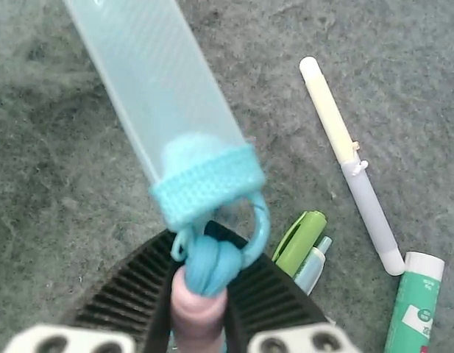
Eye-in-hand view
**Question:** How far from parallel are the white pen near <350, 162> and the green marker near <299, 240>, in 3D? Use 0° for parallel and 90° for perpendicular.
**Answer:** 56°.

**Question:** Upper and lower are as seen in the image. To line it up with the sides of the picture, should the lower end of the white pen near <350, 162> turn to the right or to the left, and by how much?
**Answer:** Turn it 23° left.

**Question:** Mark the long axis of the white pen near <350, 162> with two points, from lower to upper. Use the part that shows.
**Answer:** <398, 275> and <305, 57>

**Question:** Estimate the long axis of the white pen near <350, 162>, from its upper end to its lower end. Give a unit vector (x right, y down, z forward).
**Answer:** (0.34, 0.93, -0.15)

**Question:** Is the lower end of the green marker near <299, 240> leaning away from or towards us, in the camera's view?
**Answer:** Towards.

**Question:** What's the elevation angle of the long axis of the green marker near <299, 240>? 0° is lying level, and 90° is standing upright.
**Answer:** 2°.

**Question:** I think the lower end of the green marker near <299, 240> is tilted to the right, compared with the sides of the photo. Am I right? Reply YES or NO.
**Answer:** NO

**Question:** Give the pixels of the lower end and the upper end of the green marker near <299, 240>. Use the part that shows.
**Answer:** <281, 269> and <318, 211>

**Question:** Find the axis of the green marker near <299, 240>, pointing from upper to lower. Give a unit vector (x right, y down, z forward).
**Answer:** (-0.58, 0.77, -0.27)

